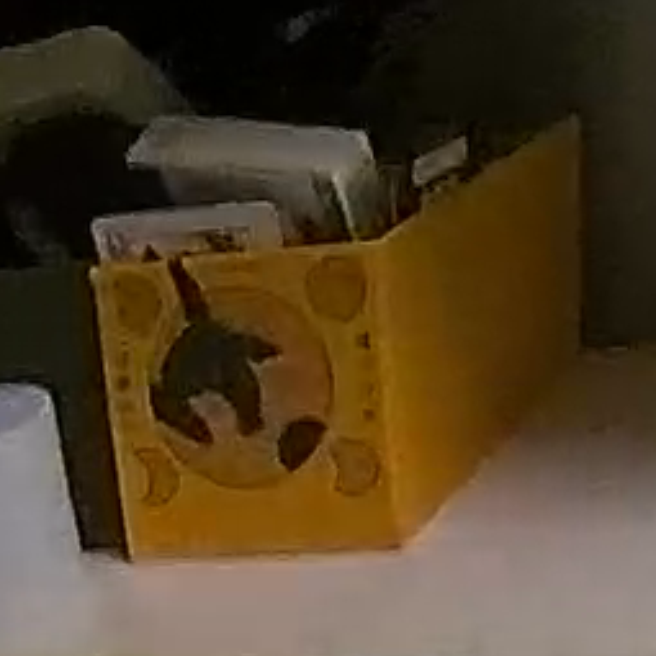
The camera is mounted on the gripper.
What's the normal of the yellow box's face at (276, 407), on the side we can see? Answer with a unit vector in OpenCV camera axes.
[-0.35, 0.26, -0.90]
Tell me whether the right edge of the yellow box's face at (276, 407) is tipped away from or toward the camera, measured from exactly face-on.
toward the camera
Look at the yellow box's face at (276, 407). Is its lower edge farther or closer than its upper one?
farther
